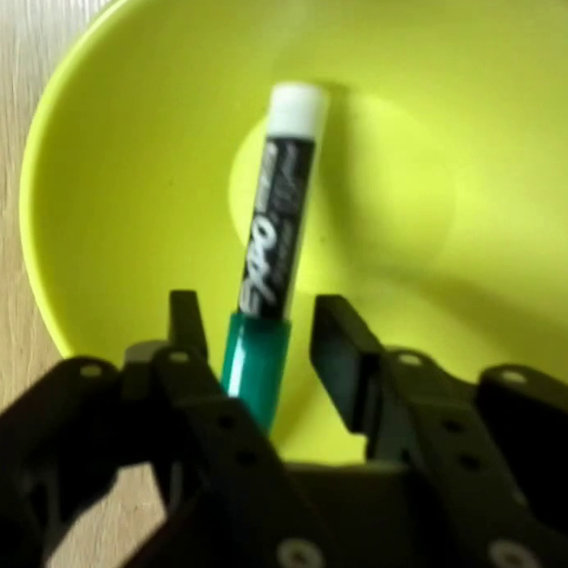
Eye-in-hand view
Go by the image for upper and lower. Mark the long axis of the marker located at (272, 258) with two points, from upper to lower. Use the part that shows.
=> (301, 83) and (245, 426)
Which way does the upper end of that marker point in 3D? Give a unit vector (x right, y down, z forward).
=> (0.16, -0.99, 0.00)
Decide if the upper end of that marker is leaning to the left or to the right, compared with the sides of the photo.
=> To the right
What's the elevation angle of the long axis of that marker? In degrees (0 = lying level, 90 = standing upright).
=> 27 degrees
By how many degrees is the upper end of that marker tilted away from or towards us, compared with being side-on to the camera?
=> 3 degrees away from us
